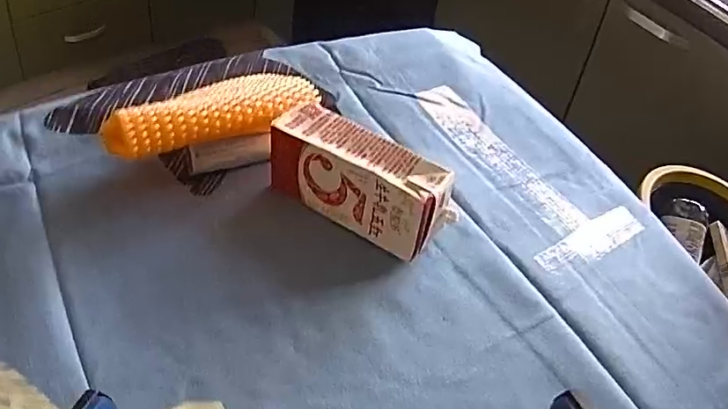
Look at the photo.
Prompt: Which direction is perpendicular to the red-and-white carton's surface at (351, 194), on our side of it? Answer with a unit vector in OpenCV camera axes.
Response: [-0.53, 0.49, -0.69]

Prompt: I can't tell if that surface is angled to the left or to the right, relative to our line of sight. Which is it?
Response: To the left

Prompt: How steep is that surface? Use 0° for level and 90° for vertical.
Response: 87 degrees

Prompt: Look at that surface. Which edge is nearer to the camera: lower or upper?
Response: The upper edge

